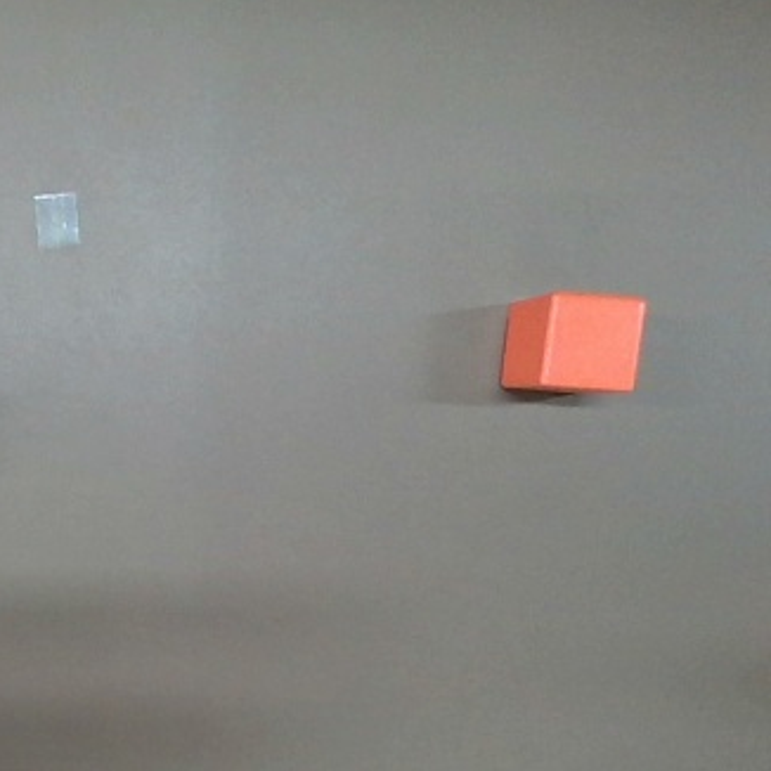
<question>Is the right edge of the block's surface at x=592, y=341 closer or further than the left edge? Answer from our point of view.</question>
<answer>Further.</answer>
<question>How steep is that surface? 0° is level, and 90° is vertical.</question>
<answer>2 degrees.</answer>
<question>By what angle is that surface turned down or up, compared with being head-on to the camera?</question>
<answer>4 degrees up.</answer>
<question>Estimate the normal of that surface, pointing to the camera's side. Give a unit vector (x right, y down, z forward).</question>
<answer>x=0.30, y=-0.03, z=-0.95</answer>
